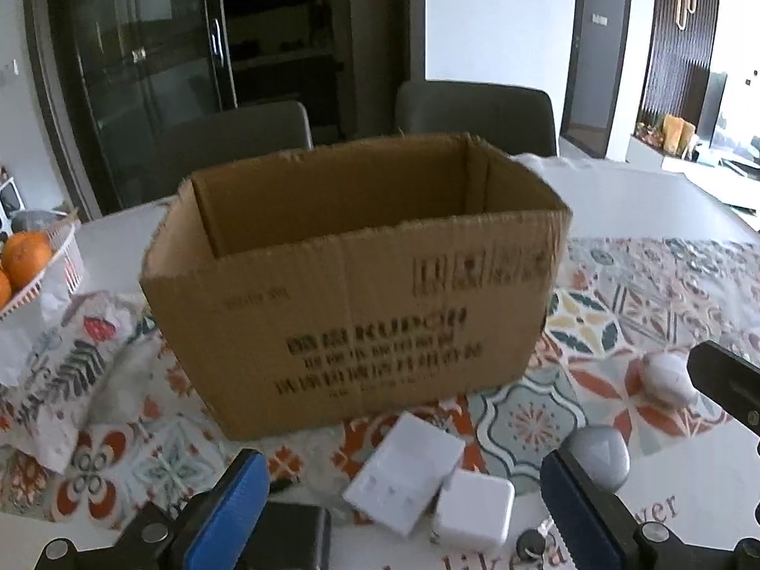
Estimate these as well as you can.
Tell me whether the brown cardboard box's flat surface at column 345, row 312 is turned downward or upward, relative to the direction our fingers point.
downward
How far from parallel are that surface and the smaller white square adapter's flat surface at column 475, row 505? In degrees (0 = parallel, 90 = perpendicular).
88°
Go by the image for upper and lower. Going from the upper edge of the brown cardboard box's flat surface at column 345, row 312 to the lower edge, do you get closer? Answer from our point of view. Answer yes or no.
no
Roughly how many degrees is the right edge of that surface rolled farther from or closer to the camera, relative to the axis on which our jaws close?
farther from the camera by 12°
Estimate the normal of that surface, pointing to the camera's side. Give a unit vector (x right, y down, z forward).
[0.17, 0.60, -0.78]
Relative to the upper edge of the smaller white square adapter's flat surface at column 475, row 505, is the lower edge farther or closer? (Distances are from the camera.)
closer
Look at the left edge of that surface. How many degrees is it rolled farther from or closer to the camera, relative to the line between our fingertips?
farther from the camera by 1°
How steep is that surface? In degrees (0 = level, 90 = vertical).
2°
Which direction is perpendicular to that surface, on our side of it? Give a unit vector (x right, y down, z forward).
[-0.05, -0.76, -0.65]
